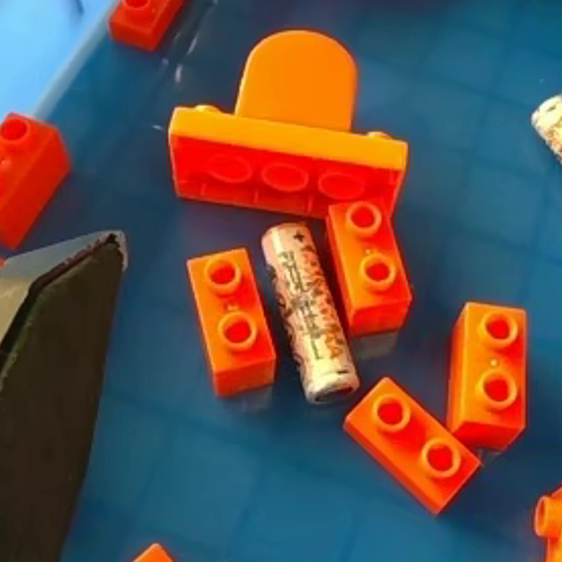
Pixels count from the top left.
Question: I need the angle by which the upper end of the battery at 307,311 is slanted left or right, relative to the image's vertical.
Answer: 18 degrees left

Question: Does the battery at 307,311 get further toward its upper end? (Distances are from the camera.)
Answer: yep

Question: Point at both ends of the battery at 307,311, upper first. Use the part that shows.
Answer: 279,225 and 336,398

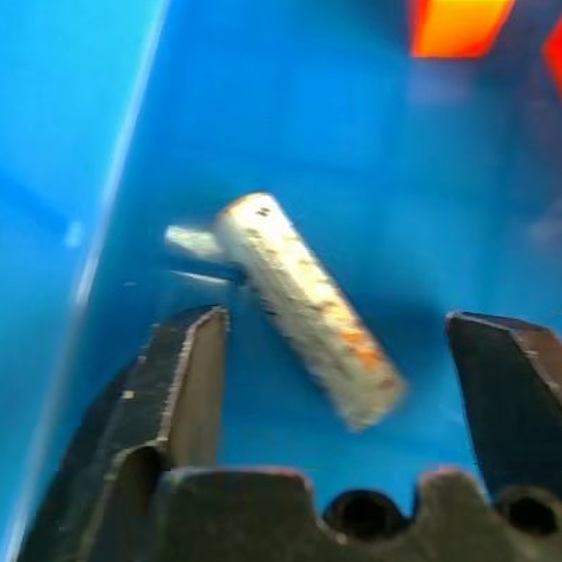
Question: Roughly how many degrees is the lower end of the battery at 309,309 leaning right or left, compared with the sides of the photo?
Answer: 34 degrees right

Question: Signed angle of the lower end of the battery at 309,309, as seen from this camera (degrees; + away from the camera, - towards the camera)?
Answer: -4

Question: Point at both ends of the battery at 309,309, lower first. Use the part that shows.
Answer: 383,418 and 236,200

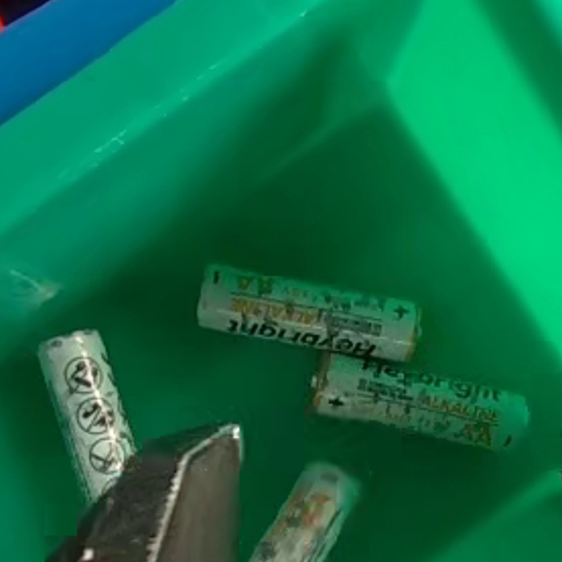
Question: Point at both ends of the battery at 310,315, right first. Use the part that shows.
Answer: 420,332 and 199,298

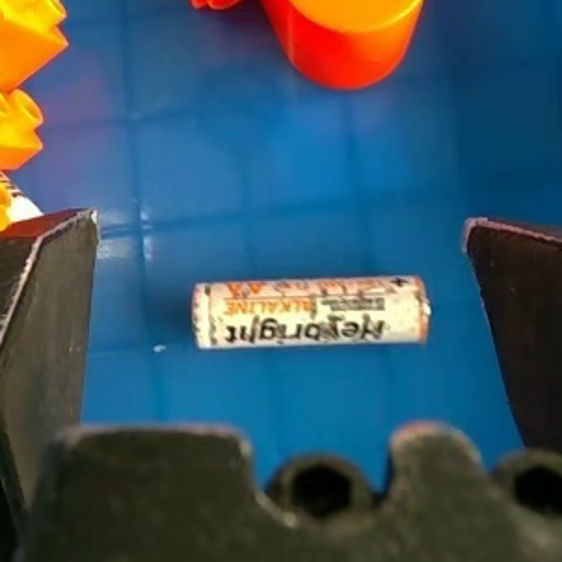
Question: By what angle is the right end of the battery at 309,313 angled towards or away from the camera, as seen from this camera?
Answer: 2 degrees away from the camera

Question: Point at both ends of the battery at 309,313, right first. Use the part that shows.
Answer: 429,308 and 192,318

